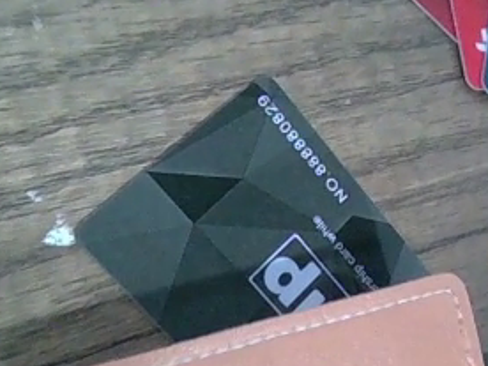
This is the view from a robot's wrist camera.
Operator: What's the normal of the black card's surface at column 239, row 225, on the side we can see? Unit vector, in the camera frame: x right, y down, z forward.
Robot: (0.33, -0.31, -0.89)
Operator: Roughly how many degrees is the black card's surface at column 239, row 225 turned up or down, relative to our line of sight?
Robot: up by 16 degrees
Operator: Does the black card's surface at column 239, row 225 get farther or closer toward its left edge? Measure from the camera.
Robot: closer
